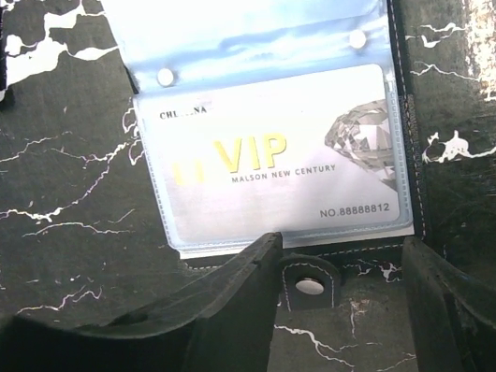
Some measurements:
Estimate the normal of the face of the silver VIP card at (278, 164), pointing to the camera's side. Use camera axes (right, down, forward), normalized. (-0.36, 0.23, -0.91)
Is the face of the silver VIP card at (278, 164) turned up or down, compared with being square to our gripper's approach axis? Up
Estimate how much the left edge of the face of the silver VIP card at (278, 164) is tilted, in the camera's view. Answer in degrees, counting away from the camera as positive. 17
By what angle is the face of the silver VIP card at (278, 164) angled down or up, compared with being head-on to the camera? Down by 11°
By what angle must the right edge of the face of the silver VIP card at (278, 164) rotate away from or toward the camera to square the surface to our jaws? Turn it away from the camera by 8°
